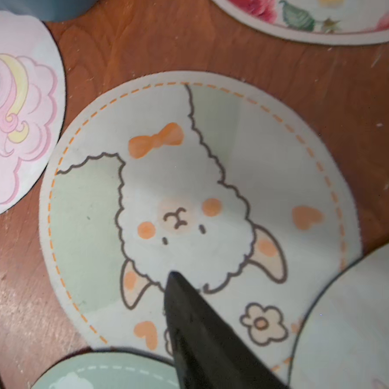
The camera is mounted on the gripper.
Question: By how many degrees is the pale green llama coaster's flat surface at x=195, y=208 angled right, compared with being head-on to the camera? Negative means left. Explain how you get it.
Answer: Normal (right, down, forward): x=0.08, y=0.05, z=-1.00
Result: 4

